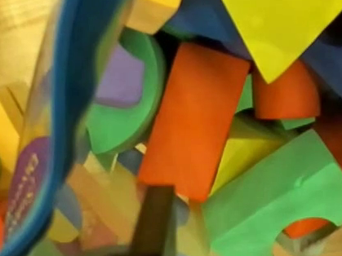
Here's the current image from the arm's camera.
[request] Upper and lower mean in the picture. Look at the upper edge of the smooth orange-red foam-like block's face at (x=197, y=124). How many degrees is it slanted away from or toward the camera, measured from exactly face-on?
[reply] 5 deg toward
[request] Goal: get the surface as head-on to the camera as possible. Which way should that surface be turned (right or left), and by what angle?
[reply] Turn it 6 deg right
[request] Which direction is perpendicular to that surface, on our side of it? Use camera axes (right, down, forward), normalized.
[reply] x=-0.14, y=0.10, z=-0.98
